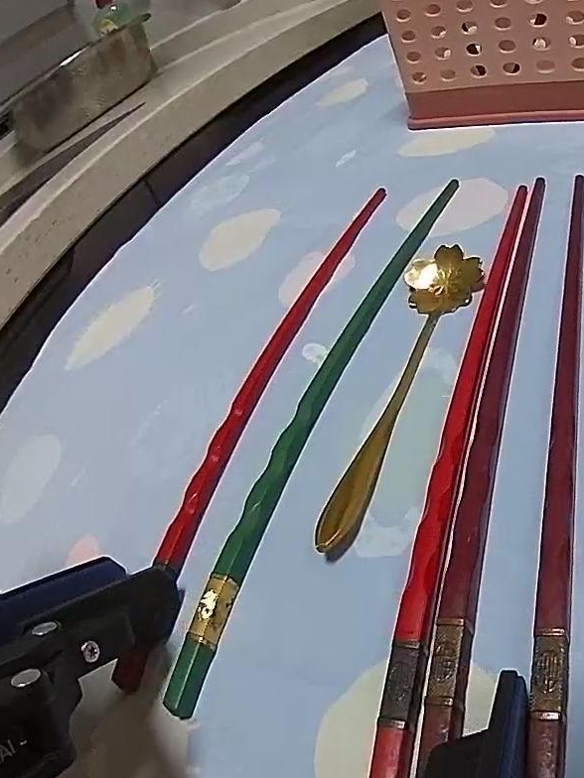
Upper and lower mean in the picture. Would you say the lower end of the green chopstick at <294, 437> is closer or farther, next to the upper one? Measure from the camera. closer
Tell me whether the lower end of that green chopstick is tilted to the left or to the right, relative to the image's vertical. left
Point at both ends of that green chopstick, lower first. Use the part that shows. <175, 715> and <457, 181>
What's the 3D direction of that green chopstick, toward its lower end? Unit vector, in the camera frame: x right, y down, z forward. [-0.43, 0.73, -0.53]
